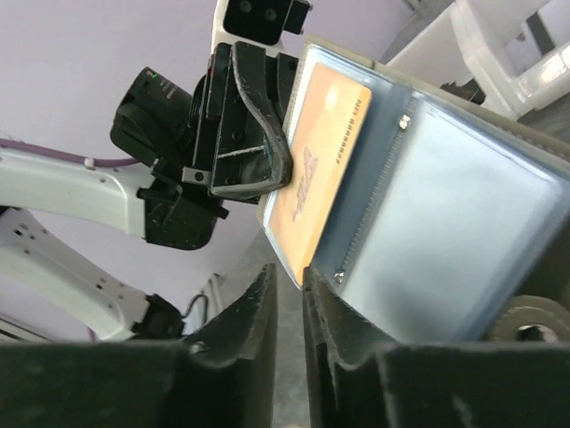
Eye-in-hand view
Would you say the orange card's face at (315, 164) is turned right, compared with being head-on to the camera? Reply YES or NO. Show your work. Normal (right, down, forward): x=-0.92, y=-0.10, z=-0.38
Result: NO
